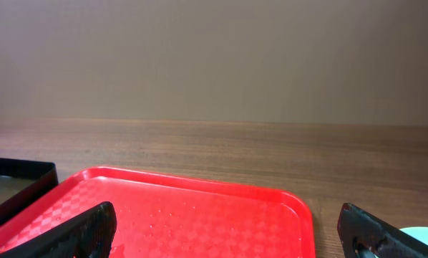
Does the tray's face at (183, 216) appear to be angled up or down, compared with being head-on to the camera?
up

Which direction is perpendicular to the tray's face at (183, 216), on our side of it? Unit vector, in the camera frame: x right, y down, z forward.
x=-0.06, y=-0.90, z=-0.43

